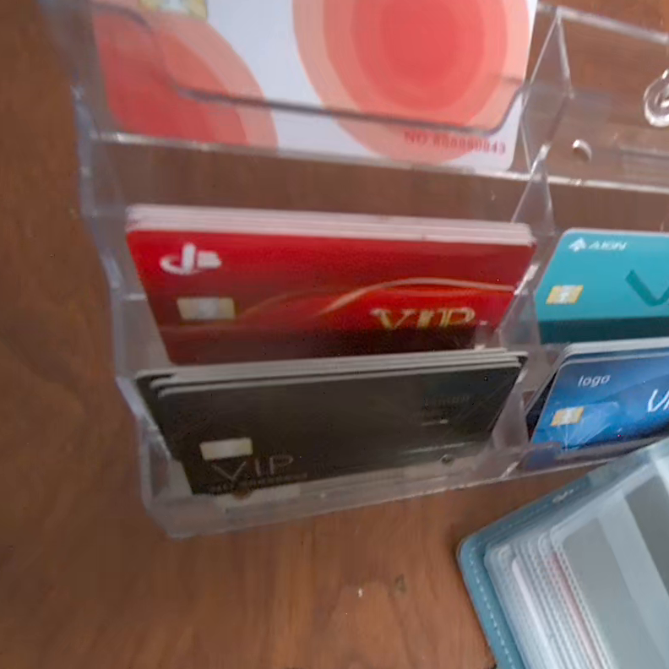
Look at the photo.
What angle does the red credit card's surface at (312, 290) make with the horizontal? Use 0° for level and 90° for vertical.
75°
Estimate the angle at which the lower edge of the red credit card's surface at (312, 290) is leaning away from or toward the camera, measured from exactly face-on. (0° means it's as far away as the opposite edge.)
Away from the camera by 53°
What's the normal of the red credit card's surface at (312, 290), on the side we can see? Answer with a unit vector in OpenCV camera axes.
[0.11, 0.83, -0.54]
